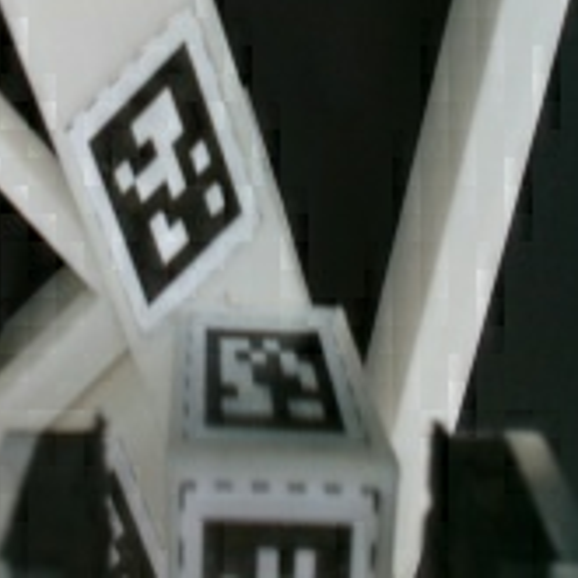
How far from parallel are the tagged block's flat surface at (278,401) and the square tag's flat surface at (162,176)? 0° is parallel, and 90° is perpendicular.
89 deg
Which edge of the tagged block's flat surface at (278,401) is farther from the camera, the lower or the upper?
the upper edge
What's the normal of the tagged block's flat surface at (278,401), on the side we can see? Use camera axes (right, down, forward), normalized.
(0.06, -0.93, -0.37)
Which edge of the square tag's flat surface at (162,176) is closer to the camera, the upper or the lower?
the upper edge
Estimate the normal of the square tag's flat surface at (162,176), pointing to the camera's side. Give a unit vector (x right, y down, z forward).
(0.13, 0.36, -0.92)
